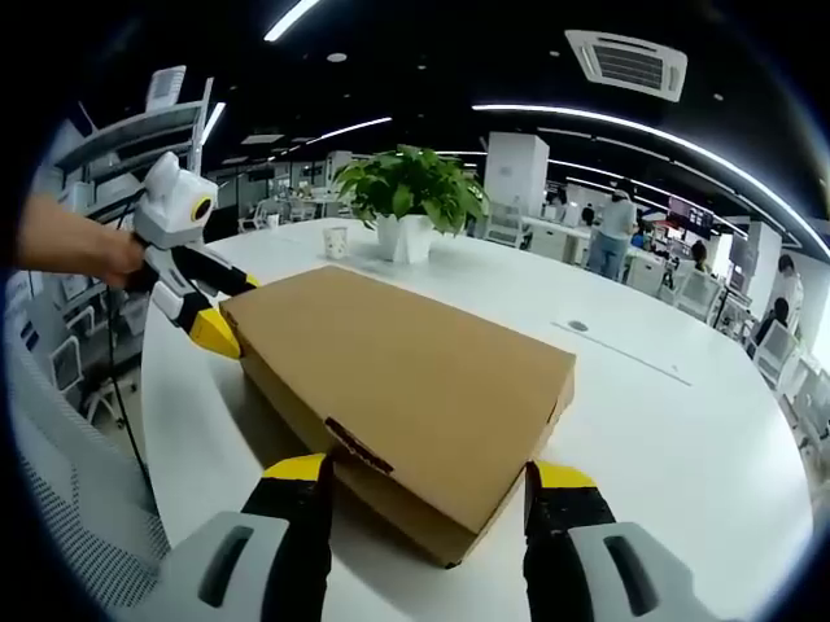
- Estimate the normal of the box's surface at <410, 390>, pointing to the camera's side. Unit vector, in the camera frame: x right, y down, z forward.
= [0.04, -0.90, -0.44]
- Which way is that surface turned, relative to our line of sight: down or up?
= up
